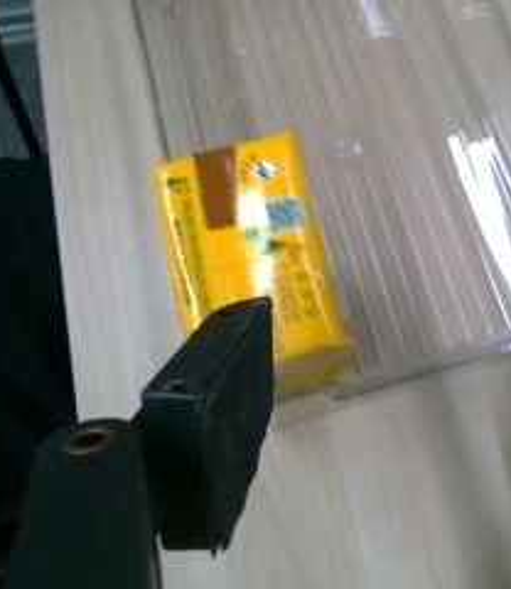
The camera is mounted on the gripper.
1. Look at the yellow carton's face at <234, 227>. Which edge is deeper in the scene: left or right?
the left edge
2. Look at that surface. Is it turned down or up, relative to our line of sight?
up
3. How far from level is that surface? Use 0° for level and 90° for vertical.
5°
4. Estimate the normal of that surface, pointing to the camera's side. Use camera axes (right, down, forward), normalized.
x=-0.24, y=-0.26, z=-0.93
